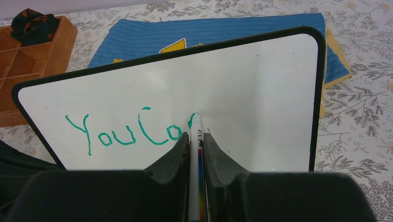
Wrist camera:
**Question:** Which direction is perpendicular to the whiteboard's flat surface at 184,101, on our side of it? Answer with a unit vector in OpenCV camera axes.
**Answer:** x=-0.05, y=0.46, z=-0.89

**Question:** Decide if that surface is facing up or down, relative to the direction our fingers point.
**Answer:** up

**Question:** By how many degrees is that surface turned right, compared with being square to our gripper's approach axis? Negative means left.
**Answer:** -2

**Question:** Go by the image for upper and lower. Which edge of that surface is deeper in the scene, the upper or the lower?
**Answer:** the lower edge

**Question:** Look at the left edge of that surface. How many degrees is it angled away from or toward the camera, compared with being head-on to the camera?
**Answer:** 7 degrees away from the camera

